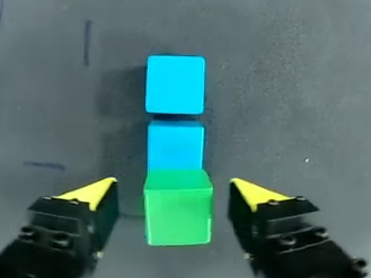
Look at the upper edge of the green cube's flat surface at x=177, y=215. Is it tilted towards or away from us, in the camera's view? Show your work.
Normal (right, down, forward): [0.08, 0.19, -0.98]
Result: Towards.
